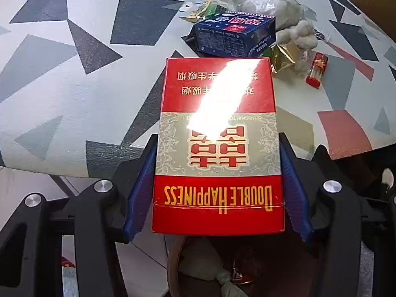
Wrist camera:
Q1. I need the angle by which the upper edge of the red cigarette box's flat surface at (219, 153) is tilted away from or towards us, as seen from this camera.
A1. 14° away.

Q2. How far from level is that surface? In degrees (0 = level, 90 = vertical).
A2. 19°.

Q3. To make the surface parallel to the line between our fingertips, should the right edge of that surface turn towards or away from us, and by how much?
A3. 0°.

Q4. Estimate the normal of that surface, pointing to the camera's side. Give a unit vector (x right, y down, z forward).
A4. [-0.06, -0.25, -0.97]

